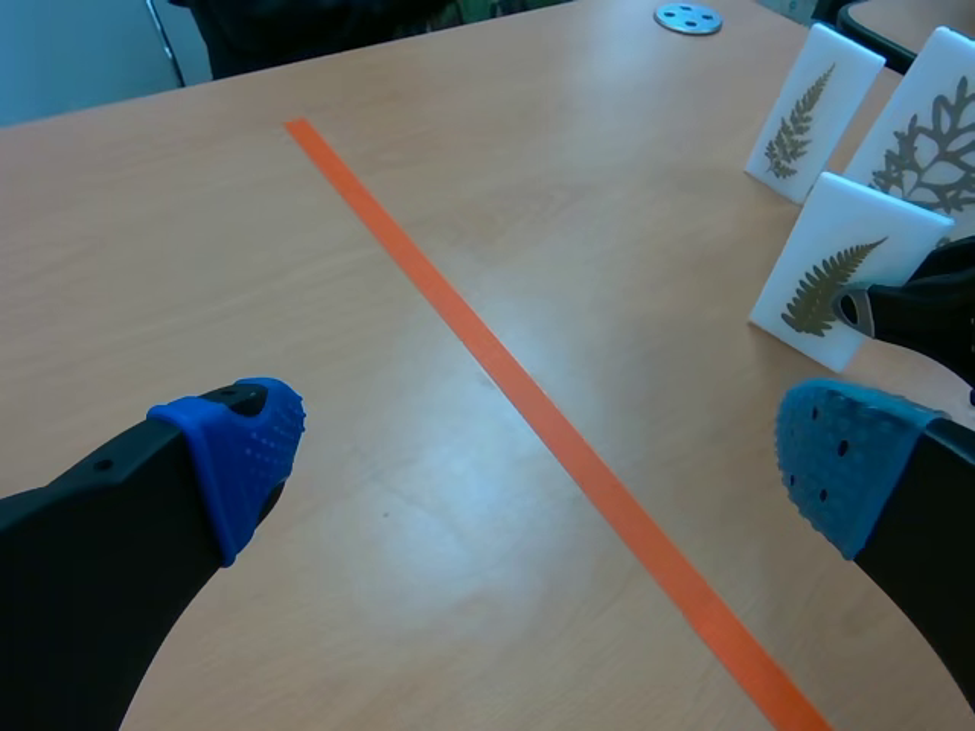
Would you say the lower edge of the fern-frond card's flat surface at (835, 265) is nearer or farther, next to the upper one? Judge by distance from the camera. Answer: farther
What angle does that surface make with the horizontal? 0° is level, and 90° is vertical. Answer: 88 deg
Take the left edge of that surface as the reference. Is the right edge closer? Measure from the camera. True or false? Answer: true
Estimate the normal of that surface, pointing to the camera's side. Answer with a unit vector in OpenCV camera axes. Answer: (-0.65, 0.56, -0.51)
